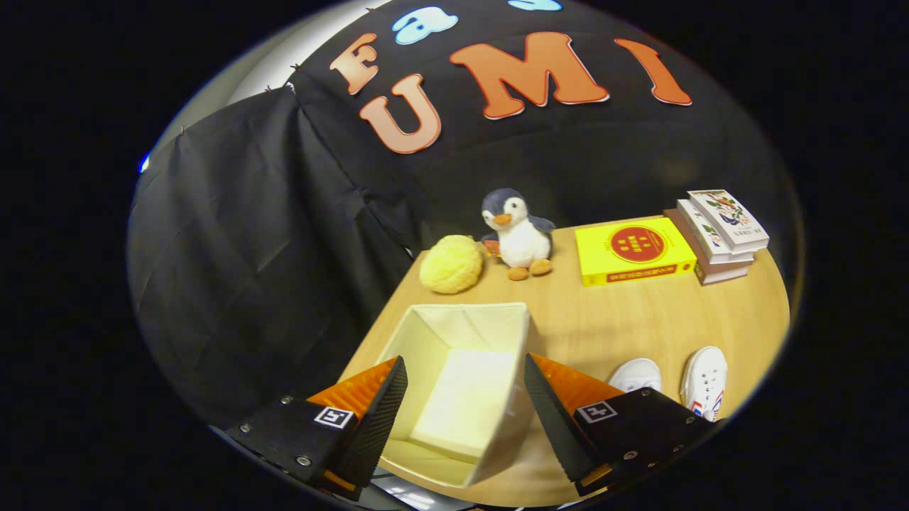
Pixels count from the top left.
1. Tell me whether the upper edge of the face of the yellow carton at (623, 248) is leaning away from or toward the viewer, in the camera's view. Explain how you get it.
Normal (right, down, forward): x=-0.43, y=-0.75, z=-0.51
Result: away
